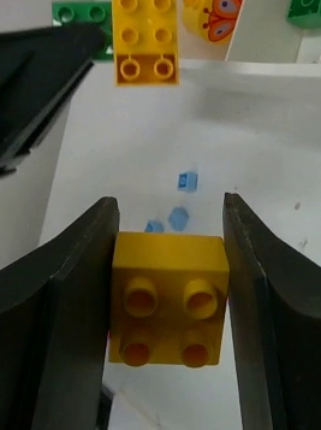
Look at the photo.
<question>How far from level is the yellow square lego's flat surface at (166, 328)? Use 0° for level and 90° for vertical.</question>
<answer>64 degrees</answer>
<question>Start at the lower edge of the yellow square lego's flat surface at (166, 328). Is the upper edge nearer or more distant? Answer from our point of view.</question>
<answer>Nearer</answer>
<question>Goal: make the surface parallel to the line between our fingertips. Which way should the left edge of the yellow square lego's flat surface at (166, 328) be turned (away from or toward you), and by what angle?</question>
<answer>Turn it away from me by 2 degrees</answer>
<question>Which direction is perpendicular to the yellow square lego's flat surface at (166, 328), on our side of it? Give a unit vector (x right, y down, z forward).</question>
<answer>x=-0.03, y=0.41, z=-0.91</answer>
